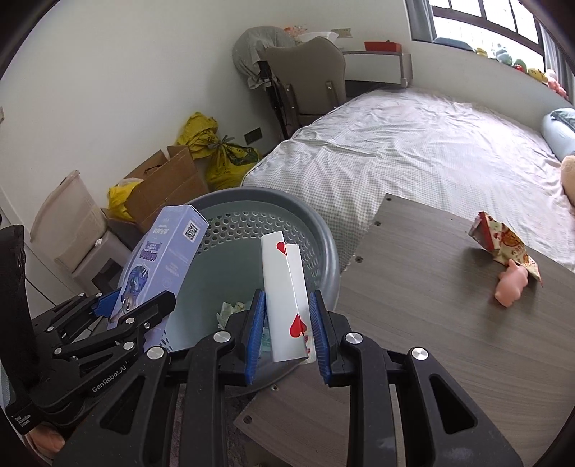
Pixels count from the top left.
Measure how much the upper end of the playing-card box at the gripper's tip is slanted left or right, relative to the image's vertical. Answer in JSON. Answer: {"direction": "left", "degrees": 9}
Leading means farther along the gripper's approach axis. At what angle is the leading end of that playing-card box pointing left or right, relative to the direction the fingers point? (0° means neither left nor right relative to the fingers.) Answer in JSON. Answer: {"direction": "left", "degrees": 11}
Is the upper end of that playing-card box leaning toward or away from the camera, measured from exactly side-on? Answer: away
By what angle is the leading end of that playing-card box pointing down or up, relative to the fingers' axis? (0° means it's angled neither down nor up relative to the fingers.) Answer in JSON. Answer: {"direction": "up", "degrees": 34}
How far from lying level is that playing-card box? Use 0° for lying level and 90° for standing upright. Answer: 4 degrees
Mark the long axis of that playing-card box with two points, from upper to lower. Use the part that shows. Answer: <271, 232> and <291, 360>
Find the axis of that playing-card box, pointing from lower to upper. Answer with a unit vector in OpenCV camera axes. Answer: x=-0.15, y=-0.73, z=0.67
